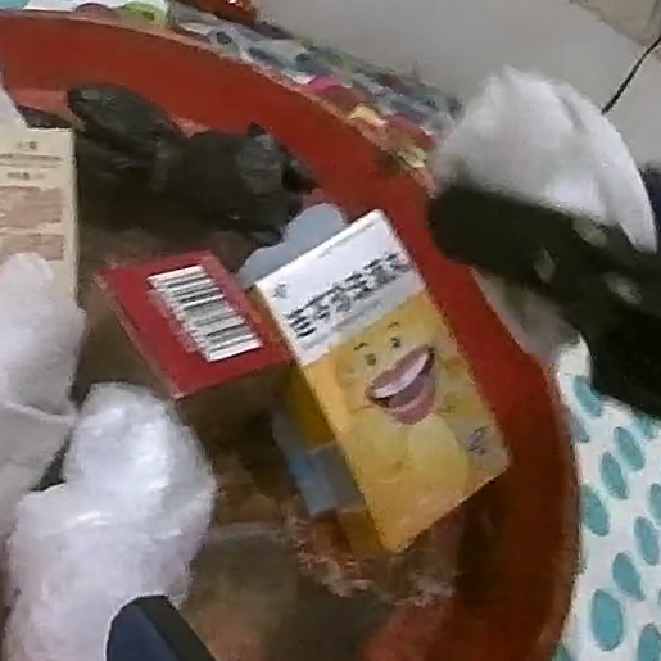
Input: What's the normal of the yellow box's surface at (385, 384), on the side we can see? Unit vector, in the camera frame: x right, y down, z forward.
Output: x=0.30, y=-0.26, z=-0.92
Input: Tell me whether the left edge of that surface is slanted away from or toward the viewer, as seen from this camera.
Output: Toward.
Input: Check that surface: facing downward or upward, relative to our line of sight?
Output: Up.
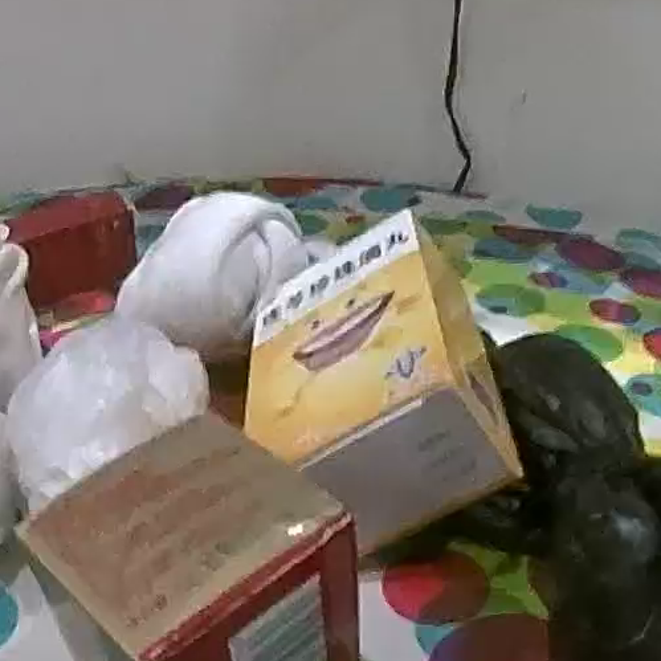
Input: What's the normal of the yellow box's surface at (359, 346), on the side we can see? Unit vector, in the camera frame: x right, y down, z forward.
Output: x=-0.57, y=-0.70, z=-0.43
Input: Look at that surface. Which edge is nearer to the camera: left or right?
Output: Right.
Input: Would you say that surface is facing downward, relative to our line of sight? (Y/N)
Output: N
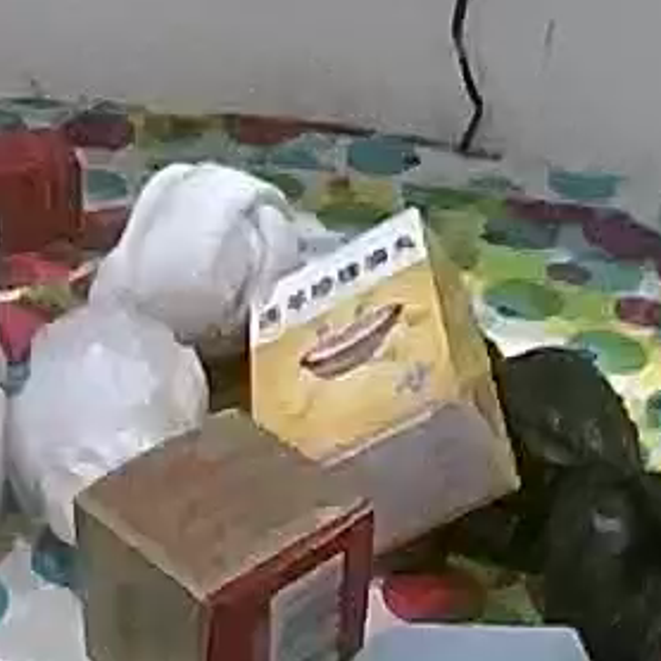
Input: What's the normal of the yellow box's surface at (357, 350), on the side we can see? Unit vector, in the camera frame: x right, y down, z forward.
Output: x=-0.50, y=-0.71, z=-0.49
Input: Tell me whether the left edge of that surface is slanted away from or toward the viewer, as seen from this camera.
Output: Away.
